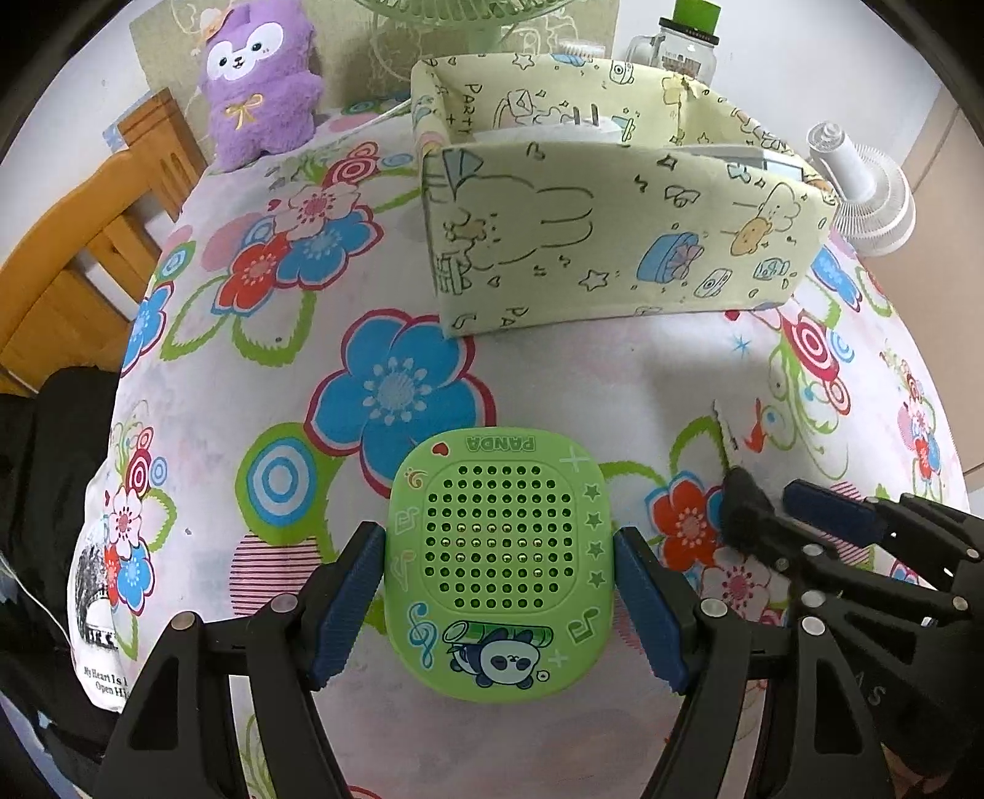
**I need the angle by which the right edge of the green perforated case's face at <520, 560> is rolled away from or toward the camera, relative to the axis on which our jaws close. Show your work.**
Normal (right, down, forward): (-0.02, -0.47, -0.88)
Line between the fingertips: (1.00, 0.01, 0.00)
Result: Toward the camera by 2 degrees.

